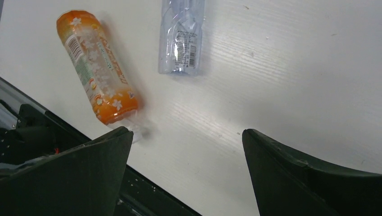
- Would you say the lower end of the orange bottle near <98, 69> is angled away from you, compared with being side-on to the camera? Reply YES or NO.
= NO
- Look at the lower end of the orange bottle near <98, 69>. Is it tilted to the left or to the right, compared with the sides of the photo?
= right
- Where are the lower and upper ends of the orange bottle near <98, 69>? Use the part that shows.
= <121, 119> and <72, 10>
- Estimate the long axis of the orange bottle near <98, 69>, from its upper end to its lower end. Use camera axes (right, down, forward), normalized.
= (0.45, 0.89, -0.10)
